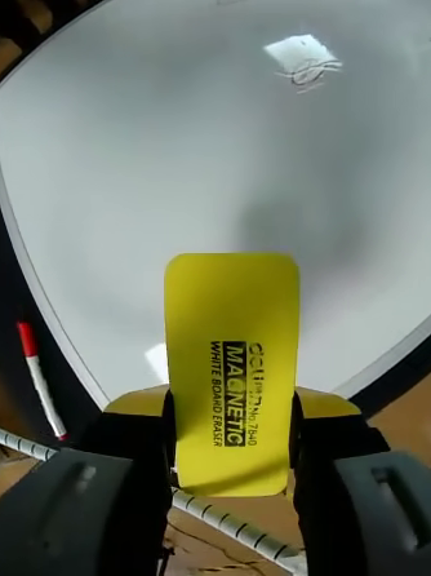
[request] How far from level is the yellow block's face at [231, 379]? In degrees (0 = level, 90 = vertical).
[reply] 7°.
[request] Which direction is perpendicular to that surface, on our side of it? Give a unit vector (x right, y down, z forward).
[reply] [-0.04, -0.01, -1.00]
